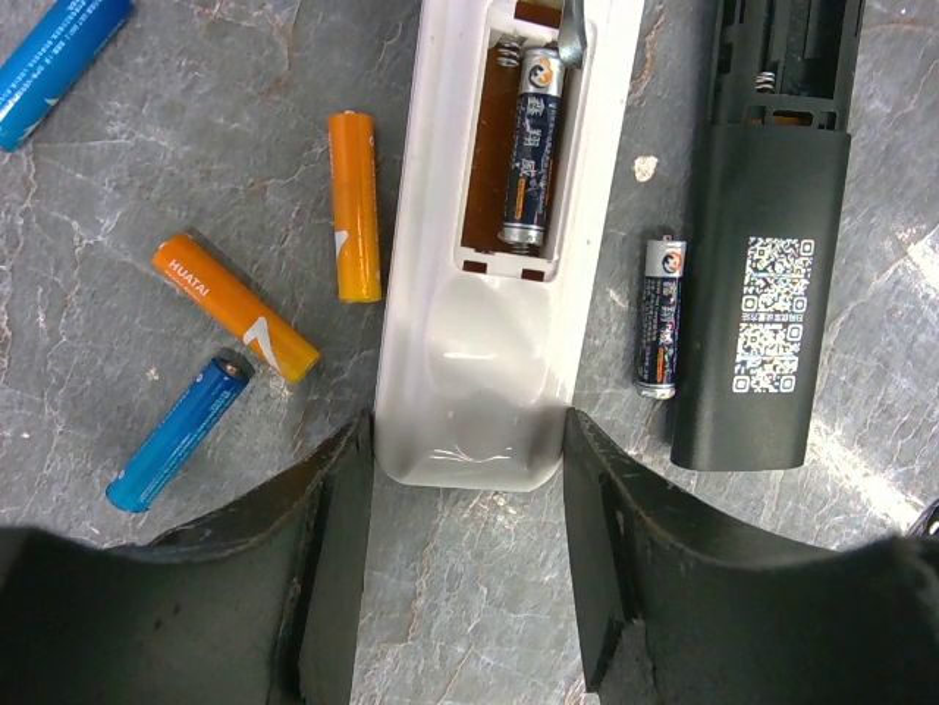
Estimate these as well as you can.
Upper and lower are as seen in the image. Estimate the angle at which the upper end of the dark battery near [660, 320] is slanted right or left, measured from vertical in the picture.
right by 5°

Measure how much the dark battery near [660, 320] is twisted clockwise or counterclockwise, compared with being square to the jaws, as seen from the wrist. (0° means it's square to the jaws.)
clockwise by 2°

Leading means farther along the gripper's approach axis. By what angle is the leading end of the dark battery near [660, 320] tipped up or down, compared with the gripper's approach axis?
up by 52°

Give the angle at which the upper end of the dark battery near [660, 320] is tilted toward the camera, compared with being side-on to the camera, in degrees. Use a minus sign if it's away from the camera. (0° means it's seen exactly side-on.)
7

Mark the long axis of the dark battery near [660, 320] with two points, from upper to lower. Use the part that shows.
[666, 241] and [653, 398]

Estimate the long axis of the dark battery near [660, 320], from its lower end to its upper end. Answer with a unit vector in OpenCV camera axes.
x=0.02, y=-0.98, z=-0.19

